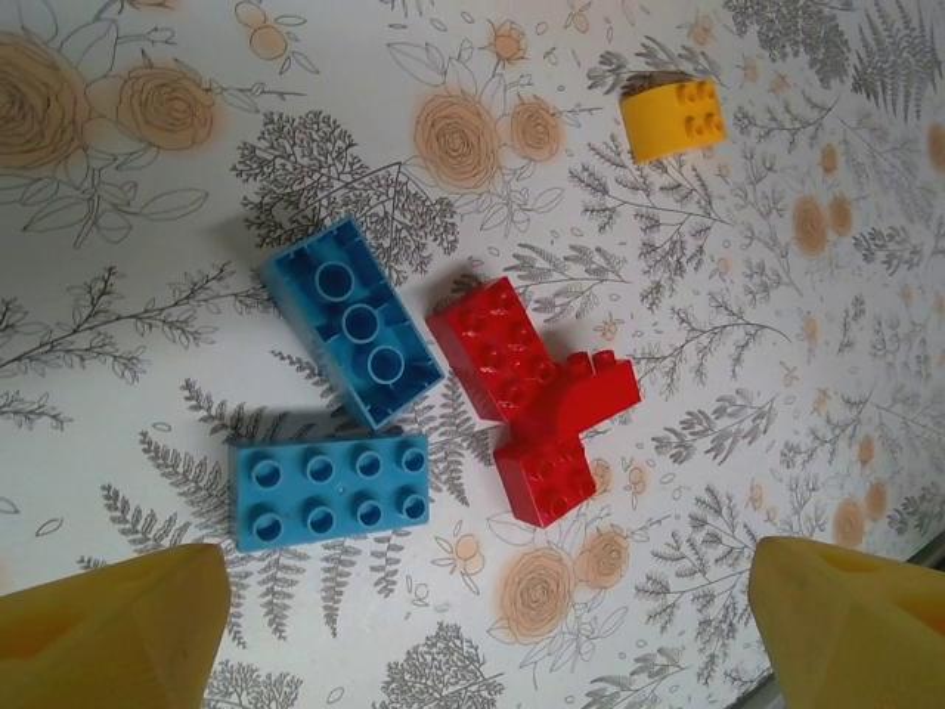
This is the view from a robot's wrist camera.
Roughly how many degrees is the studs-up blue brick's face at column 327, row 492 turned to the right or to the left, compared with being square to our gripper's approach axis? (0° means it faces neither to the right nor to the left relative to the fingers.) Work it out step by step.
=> Normal (right, down, forward): (0.50, -0.05, -0.86)
Fingers: (0.01, -0.43, 0.90)
Result: right by 35°
